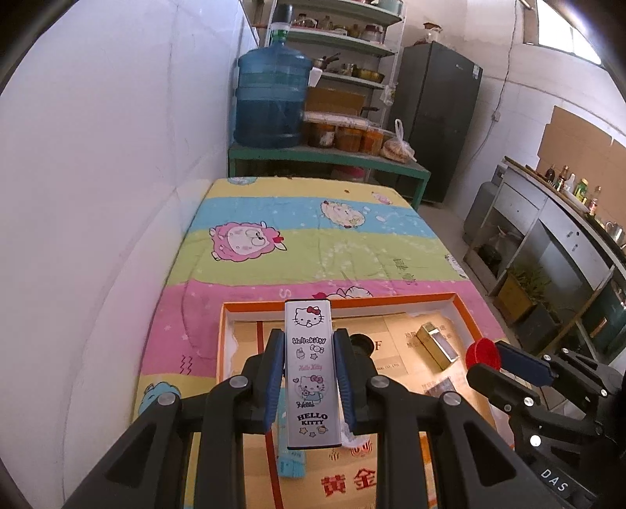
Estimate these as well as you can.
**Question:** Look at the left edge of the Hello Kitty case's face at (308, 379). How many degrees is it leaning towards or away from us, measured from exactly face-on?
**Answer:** towards by 2 deg

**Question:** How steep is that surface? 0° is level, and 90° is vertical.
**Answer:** 16 deg

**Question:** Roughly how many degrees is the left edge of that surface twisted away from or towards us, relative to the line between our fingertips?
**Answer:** towards by 1 deg

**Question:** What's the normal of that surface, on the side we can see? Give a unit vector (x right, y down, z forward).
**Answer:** [0.04, -0.60, -0.80]

